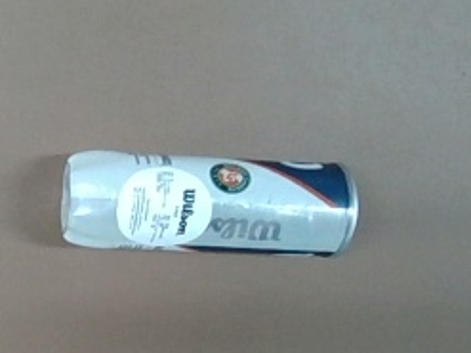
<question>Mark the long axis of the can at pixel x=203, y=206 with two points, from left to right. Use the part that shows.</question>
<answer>x=62, y=203 and x=358, y=210</answer>
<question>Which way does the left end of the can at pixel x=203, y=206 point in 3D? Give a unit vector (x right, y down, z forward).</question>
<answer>[-0.95, -0.04, -0.31]</answer>
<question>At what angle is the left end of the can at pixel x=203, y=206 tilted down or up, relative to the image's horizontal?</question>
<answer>Up by 1 degree</answer>
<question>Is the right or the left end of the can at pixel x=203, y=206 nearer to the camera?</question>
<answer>Left</answer>
